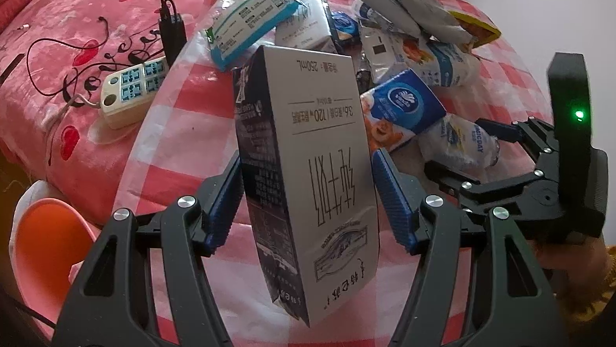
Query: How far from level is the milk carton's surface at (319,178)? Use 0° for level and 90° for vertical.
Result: 37 deg
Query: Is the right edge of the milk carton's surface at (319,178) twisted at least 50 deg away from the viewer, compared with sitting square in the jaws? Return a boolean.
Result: false
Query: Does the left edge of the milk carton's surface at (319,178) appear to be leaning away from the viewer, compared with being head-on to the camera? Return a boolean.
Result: false
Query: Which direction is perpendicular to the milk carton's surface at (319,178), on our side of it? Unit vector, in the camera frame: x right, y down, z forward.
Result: (0.63, 0.01, -0.78)
